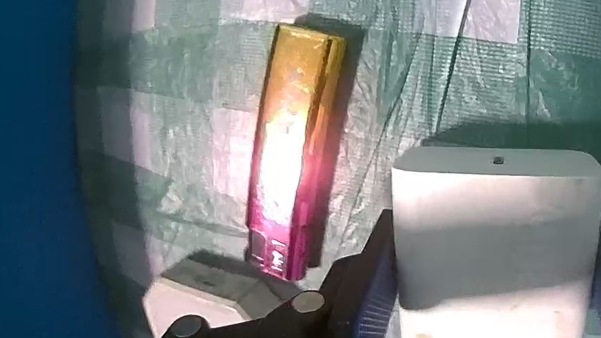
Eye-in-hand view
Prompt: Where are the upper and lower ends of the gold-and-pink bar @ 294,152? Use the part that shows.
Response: 317,26 and 282,279

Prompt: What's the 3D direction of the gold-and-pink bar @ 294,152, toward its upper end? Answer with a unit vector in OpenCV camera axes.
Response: [0.14, -0.92, -0.36]

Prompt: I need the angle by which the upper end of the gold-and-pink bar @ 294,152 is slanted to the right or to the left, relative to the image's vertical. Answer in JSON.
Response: {"direction": "right", "degrees": 8}

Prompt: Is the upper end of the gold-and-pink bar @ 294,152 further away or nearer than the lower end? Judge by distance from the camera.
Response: Nearer

